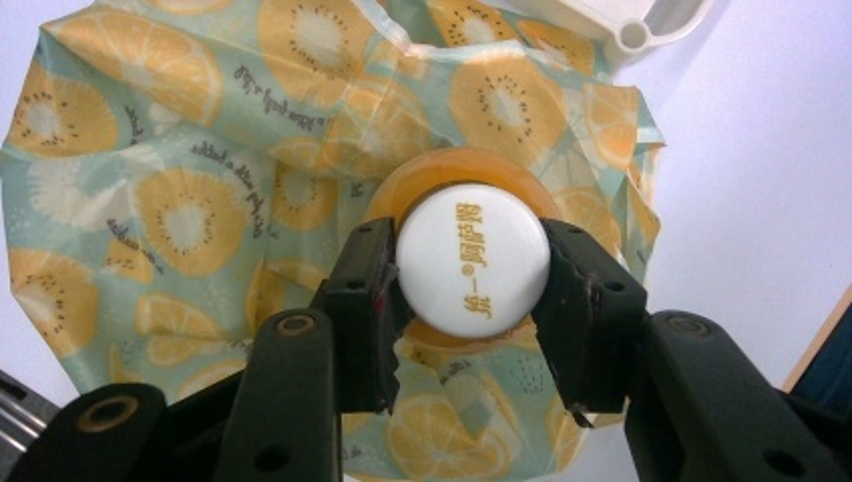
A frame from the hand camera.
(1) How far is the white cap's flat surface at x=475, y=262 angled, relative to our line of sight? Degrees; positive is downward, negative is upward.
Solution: 7
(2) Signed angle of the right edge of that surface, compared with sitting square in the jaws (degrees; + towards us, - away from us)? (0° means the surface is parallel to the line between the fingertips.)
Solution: 3
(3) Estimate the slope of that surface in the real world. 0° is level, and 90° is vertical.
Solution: 4°
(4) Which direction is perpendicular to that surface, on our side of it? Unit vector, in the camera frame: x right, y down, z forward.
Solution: x=-0.06, y=0.08, z=-0.99
